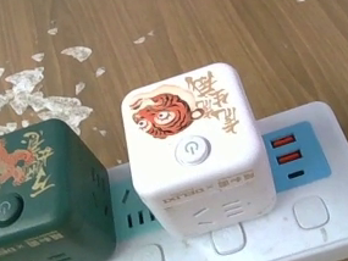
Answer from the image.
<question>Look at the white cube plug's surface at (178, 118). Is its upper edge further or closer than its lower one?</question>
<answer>further</answer>
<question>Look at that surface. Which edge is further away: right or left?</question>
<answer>left</answer>
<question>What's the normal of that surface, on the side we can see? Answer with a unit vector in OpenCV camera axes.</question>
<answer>x=-0.26, y=-0.49, z=-0.84</answer>
